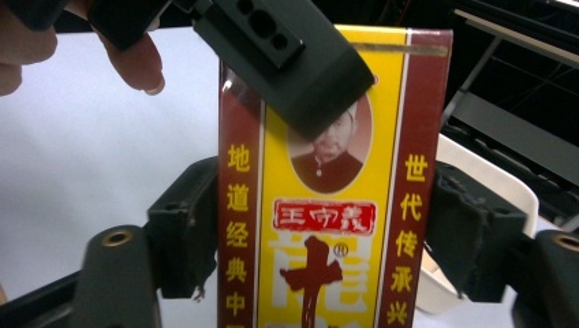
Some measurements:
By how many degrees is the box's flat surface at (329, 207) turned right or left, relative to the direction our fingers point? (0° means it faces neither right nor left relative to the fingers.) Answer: 0 degrees
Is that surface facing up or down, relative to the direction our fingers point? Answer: Up
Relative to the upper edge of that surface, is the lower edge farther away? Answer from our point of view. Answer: Yes
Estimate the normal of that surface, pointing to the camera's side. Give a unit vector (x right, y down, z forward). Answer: (0.00, 0.10, -1.00)
